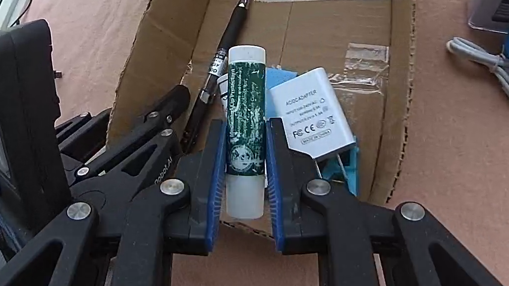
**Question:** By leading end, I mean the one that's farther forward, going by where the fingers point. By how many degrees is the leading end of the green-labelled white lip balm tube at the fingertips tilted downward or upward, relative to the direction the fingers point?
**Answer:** 65° upward

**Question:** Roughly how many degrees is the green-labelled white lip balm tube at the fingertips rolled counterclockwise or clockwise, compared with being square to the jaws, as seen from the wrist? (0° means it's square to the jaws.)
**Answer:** 1° counterclockwise

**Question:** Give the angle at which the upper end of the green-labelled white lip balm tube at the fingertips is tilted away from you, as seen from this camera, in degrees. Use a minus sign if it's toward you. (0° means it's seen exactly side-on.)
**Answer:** -6

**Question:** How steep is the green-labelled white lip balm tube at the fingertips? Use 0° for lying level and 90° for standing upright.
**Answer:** 13°

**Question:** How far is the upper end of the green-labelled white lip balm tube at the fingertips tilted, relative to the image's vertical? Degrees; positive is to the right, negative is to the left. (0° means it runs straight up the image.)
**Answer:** 0

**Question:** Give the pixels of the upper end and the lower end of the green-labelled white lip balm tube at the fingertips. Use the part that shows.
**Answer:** (244,45) and (246,219)

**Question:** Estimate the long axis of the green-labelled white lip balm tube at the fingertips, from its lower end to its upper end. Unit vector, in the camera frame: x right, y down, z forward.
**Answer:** x=-0.01, y=-0.99, z=-0.13

